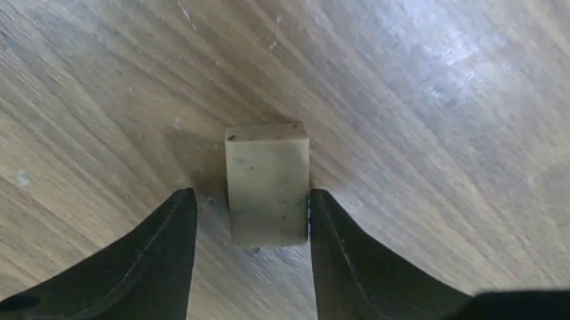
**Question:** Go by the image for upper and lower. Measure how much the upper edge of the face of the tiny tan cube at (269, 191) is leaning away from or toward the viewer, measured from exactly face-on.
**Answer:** 28° toward the viewer.

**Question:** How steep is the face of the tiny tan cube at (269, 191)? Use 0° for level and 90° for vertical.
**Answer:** 2°.

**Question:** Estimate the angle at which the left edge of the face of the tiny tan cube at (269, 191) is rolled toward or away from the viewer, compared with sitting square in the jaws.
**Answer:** 0°.

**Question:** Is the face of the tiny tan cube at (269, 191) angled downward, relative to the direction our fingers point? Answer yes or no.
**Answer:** No.

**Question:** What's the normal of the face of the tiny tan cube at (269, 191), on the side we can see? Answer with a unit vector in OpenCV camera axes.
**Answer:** [0.02, 0.41, -0.91]

